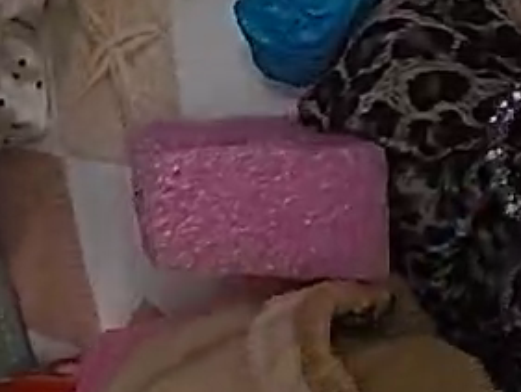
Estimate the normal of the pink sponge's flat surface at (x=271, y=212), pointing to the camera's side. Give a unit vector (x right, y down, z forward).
x=0.12, y=0.18, z=-0.98
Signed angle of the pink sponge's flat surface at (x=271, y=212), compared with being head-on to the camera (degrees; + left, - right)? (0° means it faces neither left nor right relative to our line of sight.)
-7
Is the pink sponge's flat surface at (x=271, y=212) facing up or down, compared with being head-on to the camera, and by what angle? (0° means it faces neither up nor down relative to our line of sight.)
11° down
